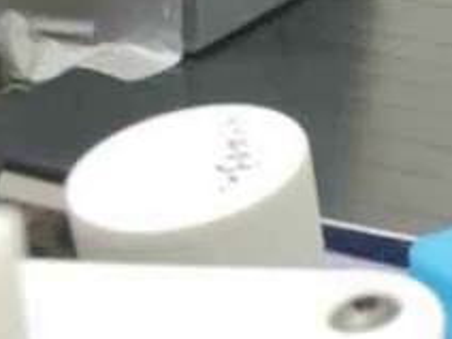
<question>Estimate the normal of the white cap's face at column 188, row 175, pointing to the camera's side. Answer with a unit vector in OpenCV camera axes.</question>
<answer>(-0.20, -0.80, -0.56)</answer>
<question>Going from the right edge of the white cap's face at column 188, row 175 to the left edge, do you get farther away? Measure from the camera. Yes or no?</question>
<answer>Yes.</answer>
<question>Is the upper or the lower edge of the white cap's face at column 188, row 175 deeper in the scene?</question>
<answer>The upper edge.</answer>
